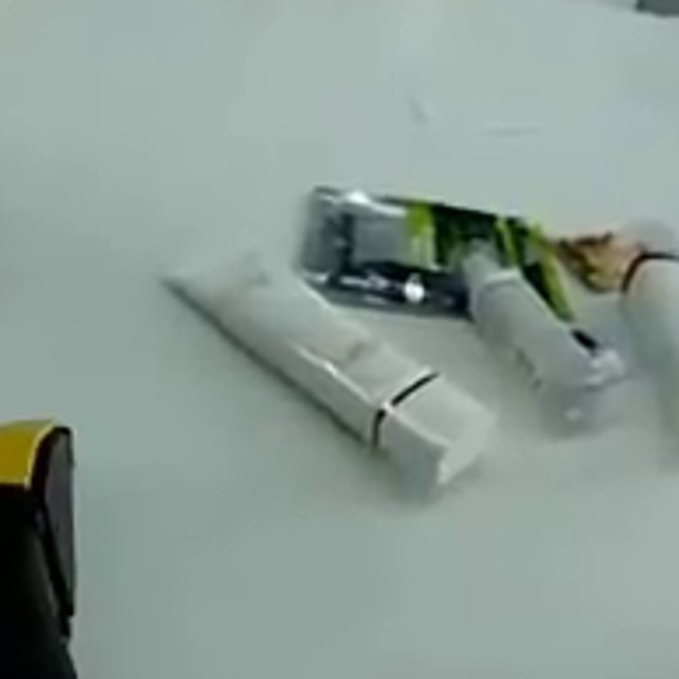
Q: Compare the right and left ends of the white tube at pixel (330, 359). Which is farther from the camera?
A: left
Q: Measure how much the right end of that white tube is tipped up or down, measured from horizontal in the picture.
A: down by 37 degrees
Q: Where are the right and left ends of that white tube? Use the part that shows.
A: (475, 461) and (192, 248)
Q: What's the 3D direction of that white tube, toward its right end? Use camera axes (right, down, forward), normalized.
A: (0.64, 0.47, -0.61)
